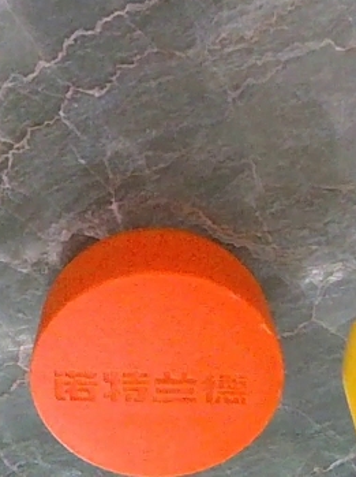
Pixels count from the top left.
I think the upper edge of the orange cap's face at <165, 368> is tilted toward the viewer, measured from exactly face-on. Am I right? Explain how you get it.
Normal (right, down, forward): [0.04, 0.50, -0.86]
Result: Yes
